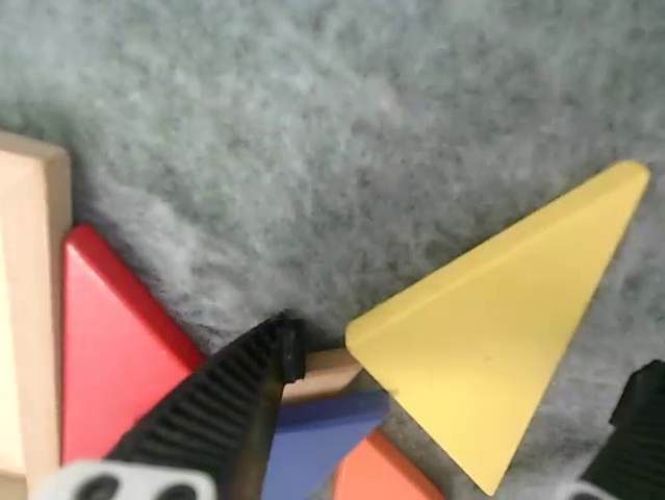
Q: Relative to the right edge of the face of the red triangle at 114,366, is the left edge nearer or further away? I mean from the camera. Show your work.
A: Normal (right, down, forward): x=-0.08, y=0.44, z=-0.89
Result: Further away
